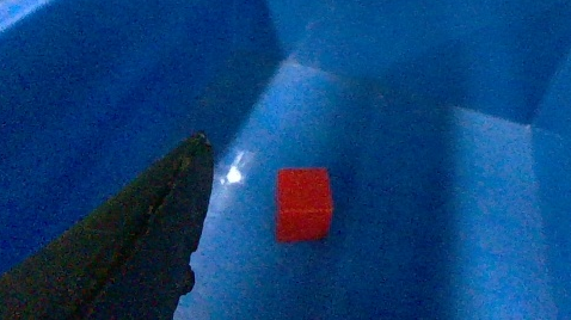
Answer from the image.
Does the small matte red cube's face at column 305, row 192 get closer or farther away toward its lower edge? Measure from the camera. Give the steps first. Normal (right, down, forward): (0.05, -0.64, -0.77)
Result: closer
